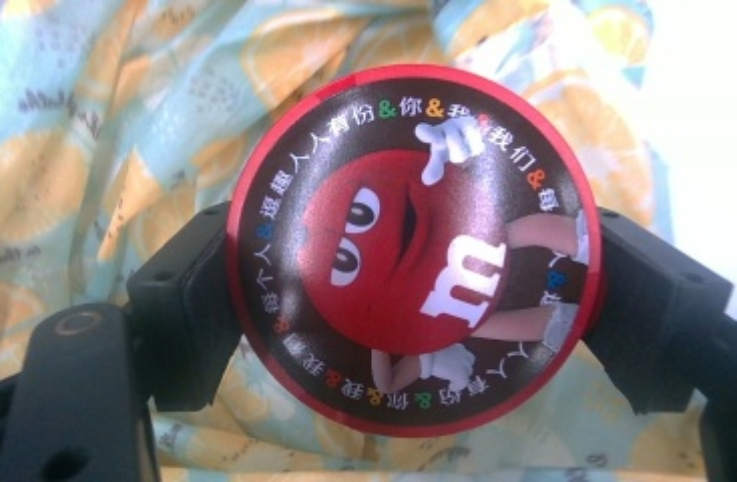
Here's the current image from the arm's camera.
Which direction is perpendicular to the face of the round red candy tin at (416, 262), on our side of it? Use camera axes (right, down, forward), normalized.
(-0.11, 0.17, -0.98)
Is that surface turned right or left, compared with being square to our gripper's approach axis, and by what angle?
left by 6 deg
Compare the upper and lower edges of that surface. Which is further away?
the lower edge
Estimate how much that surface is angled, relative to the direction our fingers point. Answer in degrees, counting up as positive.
8
